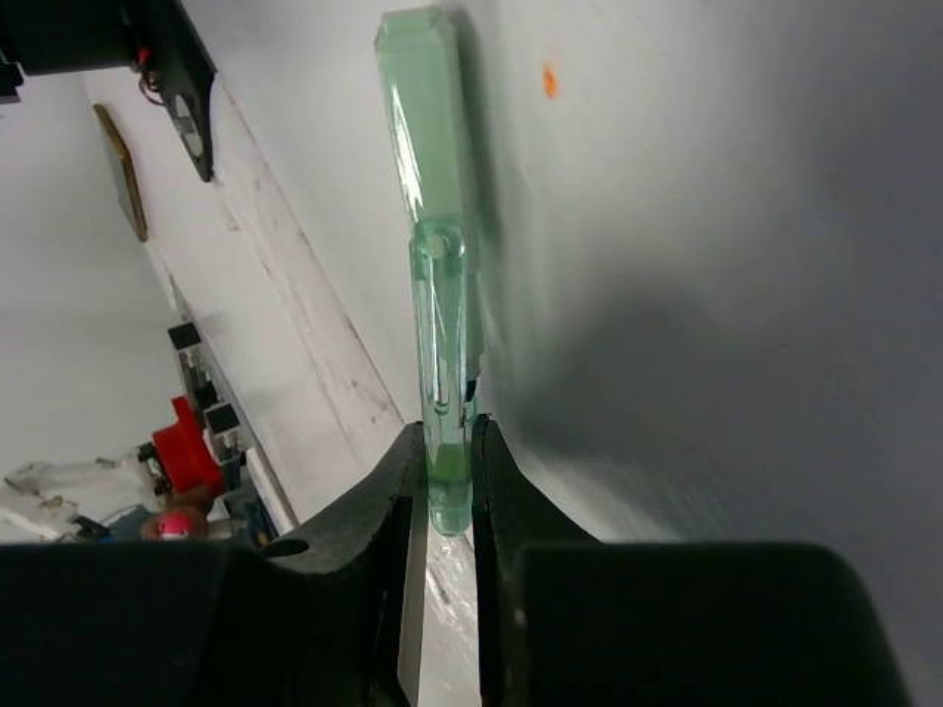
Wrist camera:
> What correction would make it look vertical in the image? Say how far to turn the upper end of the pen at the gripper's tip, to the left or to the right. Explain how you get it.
Ends: upper (422, 6); lower (458, 535)
Result: Turn it 4 degrees to the right
